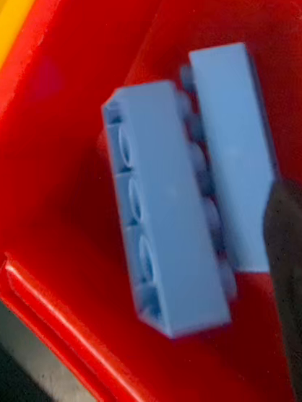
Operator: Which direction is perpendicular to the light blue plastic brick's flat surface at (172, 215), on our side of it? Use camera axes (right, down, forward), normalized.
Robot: x=-0.11, y=0.06, z=-0.99
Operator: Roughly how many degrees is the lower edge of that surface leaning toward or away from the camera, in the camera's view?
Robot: away from the camera by 4 degrees
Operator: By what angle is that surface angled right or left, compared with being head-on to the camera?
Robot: left by 4 degrees
